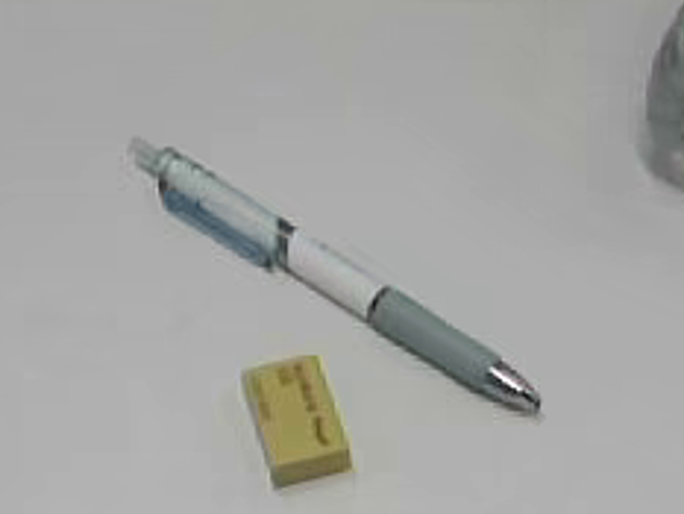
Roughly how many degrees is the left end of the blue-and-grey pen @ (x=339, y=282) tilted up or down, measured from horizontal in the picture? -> Up by 31°.
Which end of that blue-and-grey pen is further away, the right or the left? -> The left end.
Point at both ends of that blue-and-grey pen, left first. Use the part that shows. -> (x=127, y=153) and (x=541, y=404)
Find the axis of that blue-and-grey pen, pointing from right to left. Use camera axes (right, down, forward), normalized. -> x=-0.79, y=-0.46, z=0.40
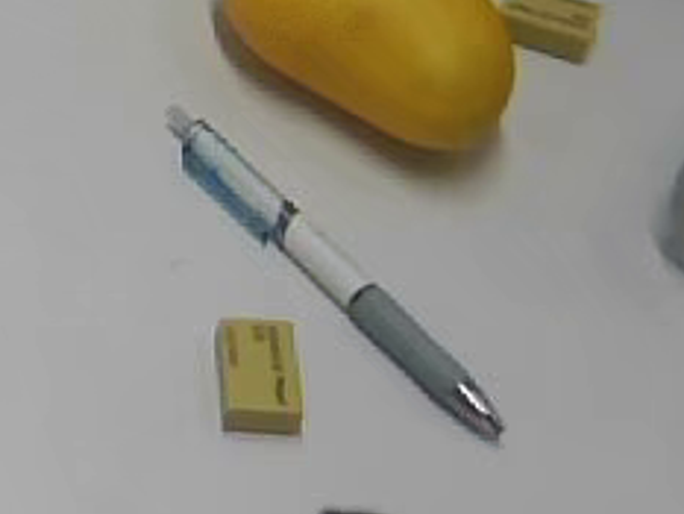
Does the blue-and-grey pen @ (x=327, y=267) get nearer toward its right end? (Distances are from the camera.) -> Yes.
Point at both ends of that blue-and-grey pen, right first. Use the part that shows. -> (x=504, y=432) and (x=163, y=115)
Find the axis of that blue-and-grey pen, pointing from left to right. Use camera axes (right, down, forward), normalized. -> x=0.66, y=0.64, z=-0.38
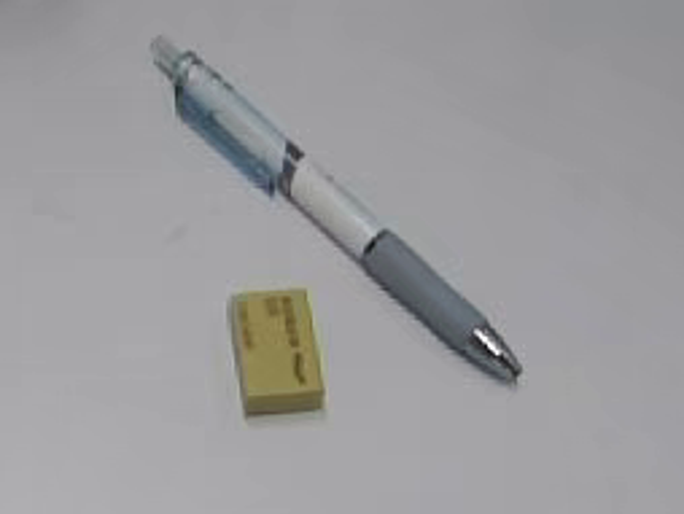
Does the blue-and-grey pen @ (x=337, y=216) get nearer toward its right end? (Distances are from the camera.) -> Yes.
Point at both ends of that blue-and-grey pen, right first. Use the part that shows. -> (x=518, y=375) and (x=148, y=48)
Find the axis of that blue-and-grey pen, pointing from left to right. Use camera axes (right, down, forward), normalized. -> x=0.71, y=0.62, z=-0.33
